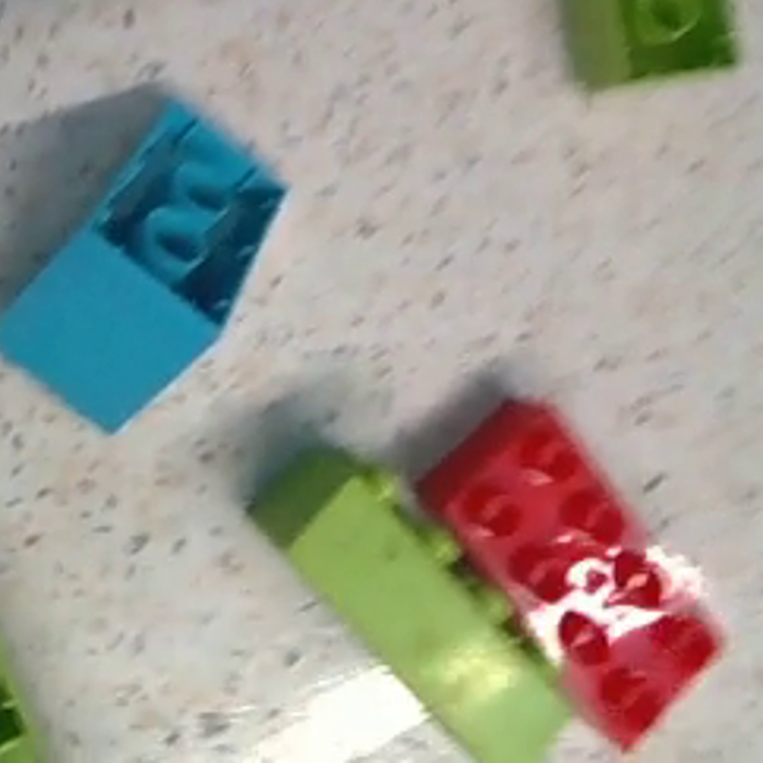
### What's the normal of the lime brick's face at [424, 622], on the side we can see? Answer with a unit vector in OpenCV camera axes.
(0.32, 0.11, -0.94)

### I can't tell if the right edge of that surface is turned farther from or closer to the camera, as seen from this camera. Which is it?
farther

